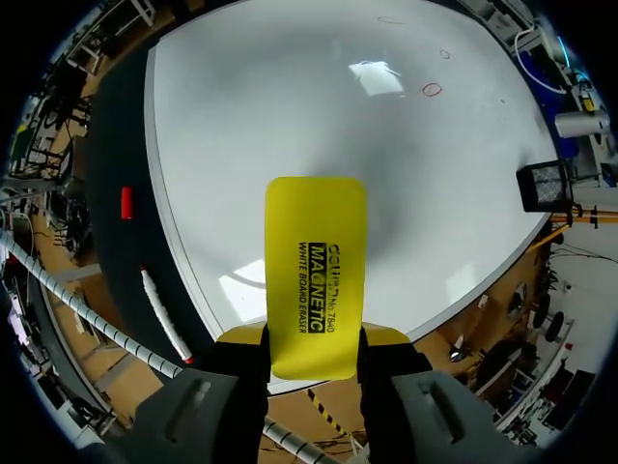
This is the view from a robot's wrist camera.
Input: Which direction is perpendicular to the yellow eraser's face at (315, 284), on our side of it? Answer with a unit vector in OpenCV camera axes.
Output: (0.00, -0.06, -1.00)
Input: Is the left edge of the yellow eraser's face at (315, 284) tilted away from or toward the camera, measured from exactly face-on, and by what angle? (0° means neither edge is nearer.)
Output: 2 deg toward
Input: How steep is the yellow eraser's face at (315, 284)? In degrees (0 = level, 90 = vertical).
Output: 6 deg
